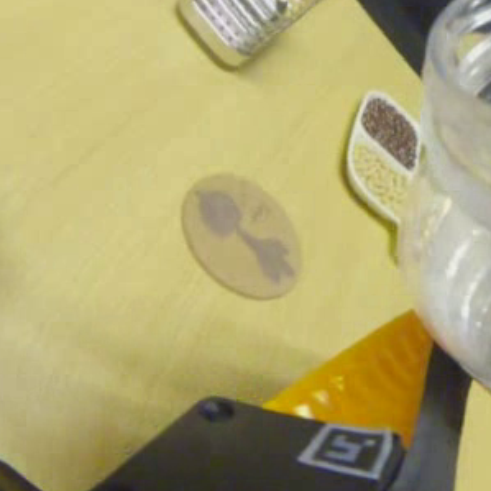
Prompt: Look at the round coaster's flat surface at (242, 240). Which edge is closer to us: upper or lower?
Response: The lower edge.

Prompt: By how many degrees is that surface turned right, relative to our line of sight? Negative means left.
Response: 35

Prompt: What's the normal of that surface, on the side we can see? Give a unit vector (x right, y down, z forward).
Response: x=0.53, y=-0.38, z=-0.76

